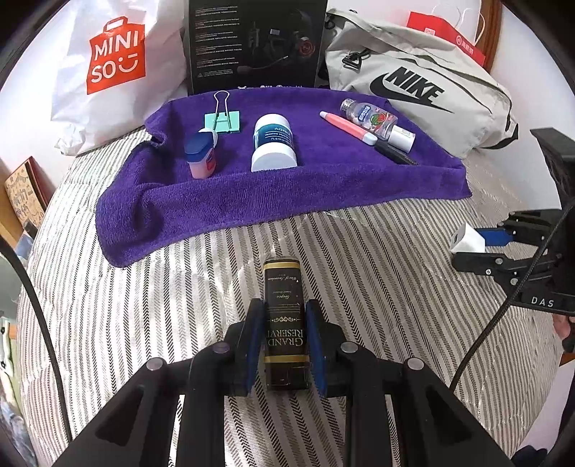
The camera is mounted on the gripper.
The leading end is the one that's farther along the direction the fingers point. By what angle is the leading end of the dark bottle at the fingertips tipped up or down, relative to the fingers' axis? up by 46°
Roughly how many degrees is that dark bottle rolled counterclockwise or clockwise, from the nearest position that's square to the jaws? counterclockwise by 3°
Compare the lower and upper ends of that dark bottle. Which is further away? upper
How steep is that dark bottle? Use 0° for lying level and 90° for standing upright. 4°
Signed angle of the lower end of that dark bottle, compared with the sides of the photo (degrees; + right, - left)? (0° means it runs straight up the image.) 2
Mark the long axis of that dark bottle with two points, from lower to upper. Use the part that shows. <289, 390> and <283, 257>
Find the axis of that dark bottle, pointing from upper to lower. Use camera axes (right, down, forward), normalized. [0.04, 0.84, -0.55]
